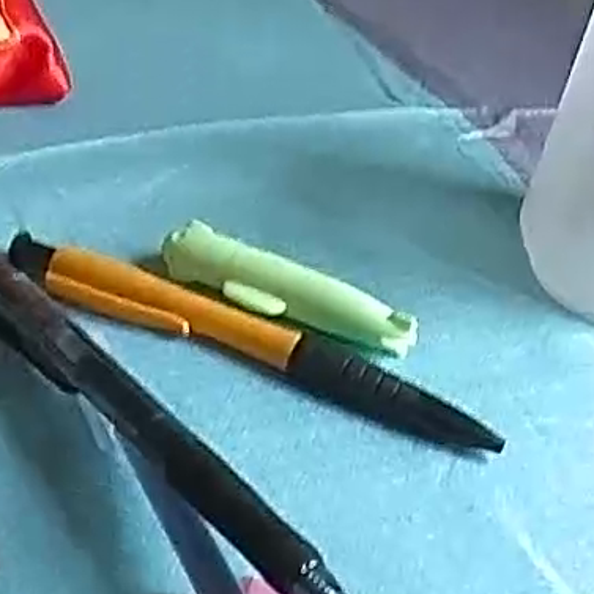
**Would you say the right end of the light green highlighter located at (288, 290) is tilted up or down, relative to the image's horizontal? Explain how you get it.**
Ends: right (412, 342); left (162, 243)
Result: Down

